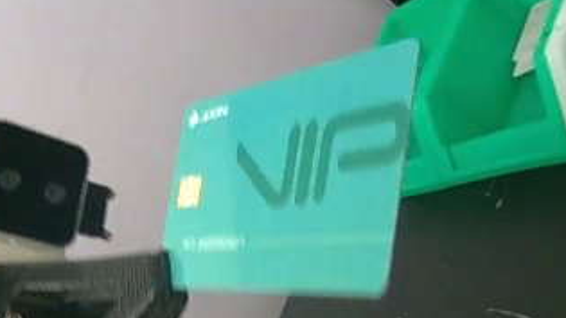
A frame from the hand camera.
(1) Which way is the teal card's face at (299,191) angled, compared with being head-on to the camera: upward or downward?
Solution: up
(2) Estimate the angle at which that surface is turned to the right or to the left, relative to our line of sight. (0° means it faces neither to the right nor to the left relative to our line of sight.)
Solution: 47° left
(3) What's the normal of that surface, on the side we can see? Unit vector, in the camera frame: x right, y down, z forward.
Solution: [-0.72, -0.30, -0.62]
